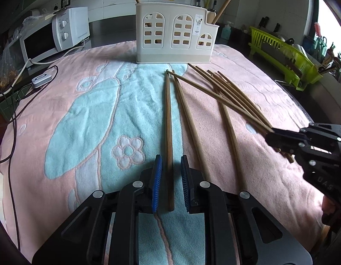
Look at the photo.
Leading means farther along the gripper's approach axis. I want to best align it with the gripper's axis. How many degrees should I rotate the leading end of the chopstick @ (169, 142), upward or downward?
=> turn it 37° down
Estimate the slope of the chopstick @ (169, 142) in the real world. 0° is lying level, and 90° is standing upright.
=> 1°
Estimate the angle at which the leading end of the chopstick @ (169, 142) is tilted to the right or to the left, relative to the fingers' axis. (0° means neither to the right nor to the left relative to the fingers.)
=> 2° left
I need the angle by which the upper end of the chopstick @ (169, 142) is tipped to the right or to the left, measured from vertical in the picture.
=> 2° left
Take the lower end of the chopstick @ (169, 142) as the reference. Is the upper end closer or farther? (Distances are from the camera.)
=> farther
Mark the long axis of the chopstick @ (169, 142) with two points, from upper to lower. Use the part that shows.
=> (167, 73) and (171, 211)
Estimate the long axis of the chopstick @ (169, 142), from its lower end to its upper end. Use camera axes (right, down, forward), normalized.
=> x=-0.03, y=-0.82, z=0.57
